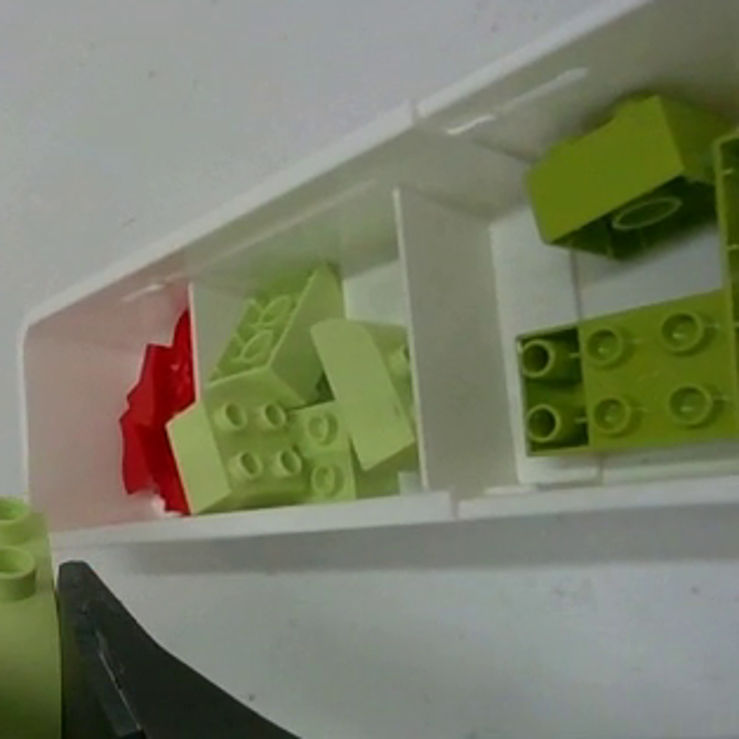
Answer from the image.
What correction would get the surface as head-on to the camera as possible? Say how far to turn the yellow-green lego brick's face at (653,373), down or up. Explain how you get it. Normal (right, down, forward): (-0.66, -0.04, -0.75)
Result: turn it 3° down
